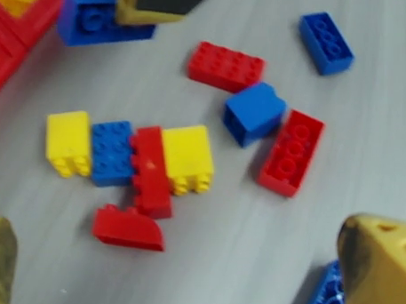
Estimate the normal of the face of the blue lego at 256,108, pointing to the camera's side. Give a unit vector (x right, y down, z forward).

x=0.03, y=-0.41, z=-0.91

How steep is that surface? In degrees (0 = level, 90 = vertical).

1 deg

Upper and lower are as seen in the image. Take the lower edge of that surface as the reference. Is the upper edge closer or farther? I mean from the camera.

farther

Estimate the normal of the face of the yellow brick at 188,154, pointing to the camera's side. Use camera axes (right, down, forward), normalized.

x=0.03, y=-0.40, z=-0.92

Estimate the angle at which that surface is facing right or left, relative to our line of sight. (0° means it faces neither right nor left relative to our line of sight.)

0 deg

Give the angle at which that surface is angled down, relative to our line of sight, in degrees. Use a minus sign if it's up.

-23

